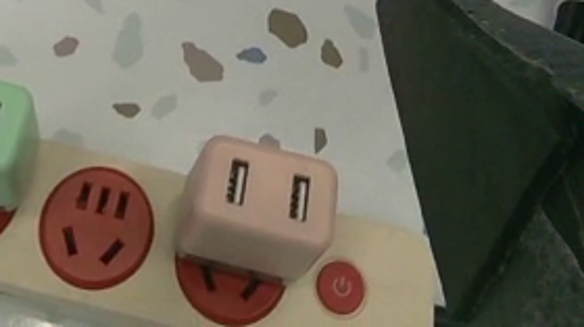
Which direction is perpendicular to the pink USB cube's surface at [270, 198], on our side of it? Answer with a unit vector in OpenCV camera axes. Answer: [0.20, -0.24, -0.95]
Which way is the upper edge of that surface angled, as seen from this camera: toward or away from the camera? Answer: away from the camera
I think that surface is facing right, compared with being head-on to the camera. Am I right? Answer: yes
